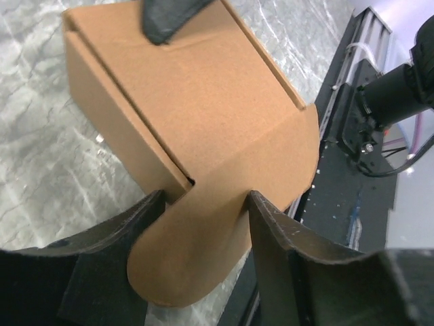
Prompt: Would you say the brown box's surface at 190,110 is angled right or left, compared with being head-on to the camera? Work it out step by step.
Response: Normal (right, down, forward): x=0.46, y=-0.27, z=-0.85
Result: Right.

